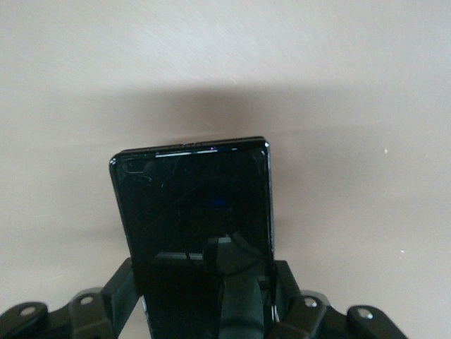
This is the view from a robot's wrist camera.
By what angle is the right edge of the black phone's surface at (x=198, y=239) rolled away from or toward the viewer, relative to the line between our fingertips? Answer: Toward the viewer by 2°.
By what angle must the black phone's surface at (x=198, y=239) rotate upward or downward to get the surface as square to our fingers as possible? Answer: Turn it upward by 10°.
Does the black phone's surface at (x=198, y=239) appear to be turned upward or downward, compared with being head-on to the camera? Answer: Downward.
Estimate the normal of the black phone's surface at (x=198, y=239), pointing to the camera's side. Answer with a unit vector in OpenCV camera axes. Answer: [-0.04, 0.28, -0.96]
